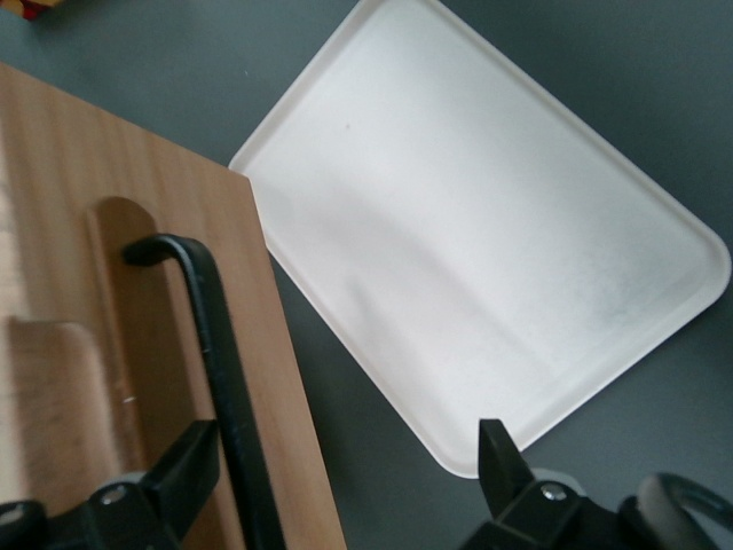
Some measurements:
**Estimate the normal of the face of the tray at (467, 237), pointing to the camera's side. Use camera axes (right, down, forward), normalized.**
x=-0.35, y=-0.03, z=-0.93

